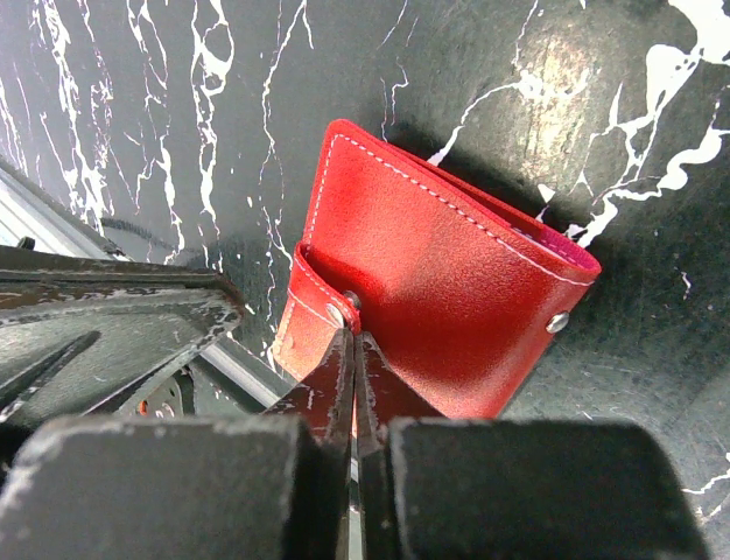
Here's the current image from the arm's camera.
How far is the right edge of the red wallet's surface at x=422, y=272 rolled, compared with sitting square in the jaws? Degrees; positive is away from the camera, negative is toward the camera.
-38

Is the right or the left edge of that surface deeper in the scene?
Left.

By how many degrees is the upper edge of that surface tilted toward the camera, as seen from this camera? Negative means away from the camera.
22

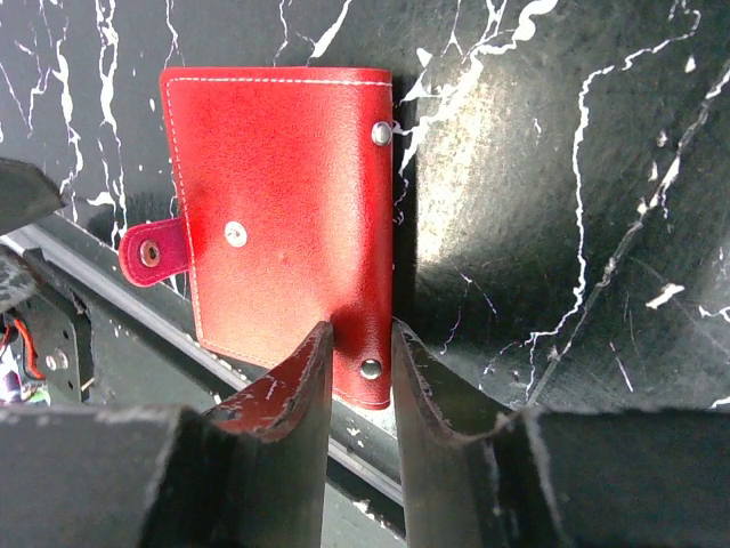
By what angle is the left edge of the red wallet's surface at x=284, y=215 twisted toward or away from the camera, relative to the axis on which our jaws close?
24 degrees away.

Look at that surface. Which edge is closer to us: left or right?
Right.

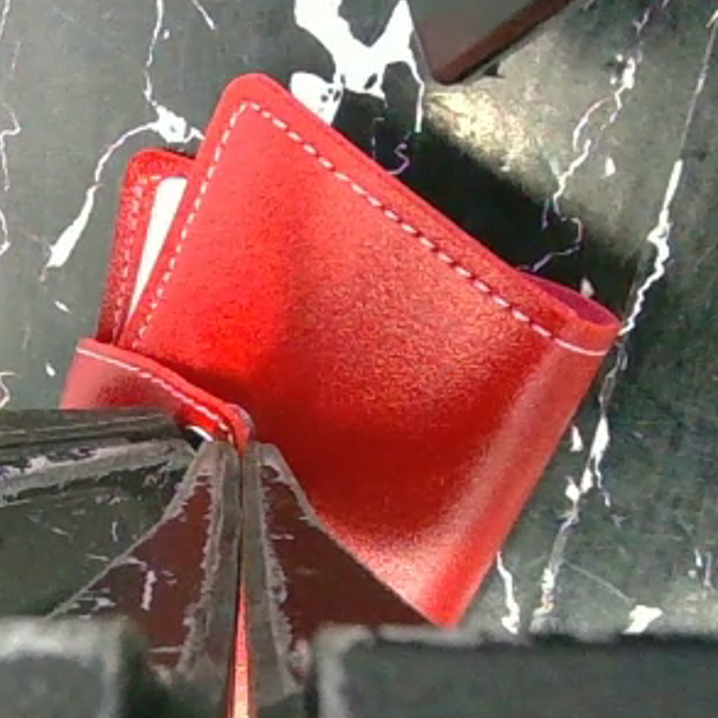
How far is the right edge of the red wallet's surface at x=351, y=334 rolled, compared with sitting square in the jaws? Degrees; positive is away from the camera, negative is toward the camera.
-34

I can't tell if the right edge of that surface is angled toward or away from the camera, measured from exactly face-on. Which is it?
Toward.

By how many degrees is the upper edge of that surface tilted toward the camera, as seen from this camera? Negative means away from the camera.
16

